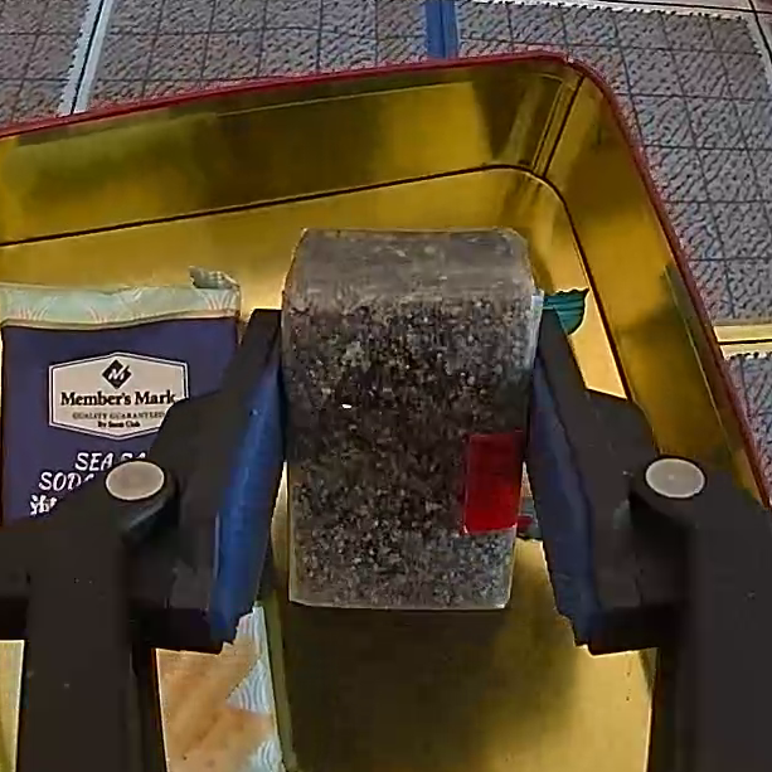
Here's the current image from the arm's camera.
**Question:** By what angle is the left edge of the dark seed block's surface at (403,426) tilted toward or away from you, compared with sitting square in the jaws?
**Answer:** Away from me by 1 degree

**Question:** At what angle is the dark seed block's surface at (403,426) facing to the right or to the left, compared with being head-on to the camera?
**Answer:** To the left by 1 degree

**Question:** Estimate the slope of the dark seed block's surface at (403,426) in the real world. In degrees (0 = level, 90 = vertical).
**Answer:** 46 degrees

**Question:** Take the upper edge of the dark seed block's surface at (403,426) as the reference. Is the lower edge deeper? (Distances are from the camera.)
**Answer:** Yes

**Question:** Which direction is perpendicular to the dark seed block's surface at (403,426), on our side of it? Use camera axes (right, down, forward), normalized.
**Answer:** (-0.04, 0.52, -0.85)

